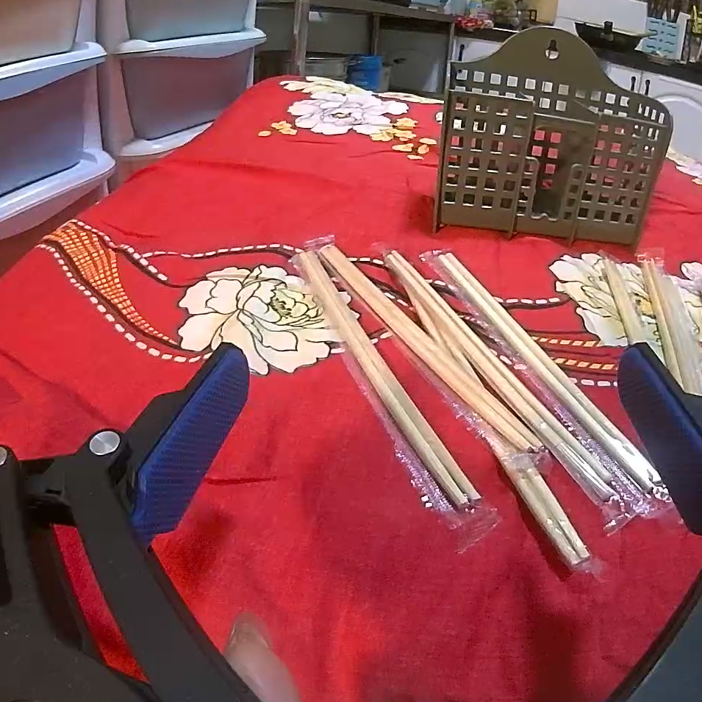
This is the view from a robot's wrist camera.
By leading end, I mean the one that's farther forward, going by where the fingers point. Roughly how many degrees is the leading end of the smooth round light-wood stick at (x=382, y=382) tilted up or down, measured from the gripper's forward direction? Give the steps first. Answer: Ends: upper (x=301, y=253); lower (x=471, y=504)
Axis, lower to upper (right, down, forward): [-0.37, -0.61, 0.71]
Fingers: [0.15, -0.51, 0.84]
Result: 12° up.
